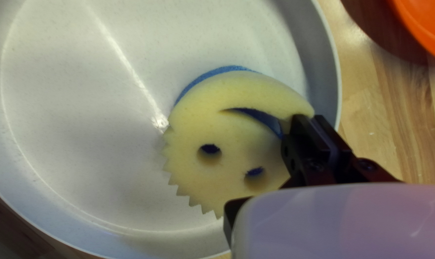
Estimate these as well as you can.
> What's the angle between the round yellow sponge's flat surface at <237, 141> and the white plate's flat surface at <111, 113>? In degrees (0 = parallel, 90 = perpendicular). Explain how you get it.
Normal (right, down, forward): x=0.00, y=0.45, z=-0.89
Other normal: x=0.11, y=0.41, z=-0.91
Result: 7 deg
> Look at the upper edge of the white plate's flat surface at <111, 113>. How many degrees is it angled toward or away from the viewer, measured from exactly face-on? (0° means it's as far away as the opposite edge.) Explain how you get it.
Normal (right, down, forward): x=0.11, y=0.41, z=-0.91
Result: Toward by 22 deg
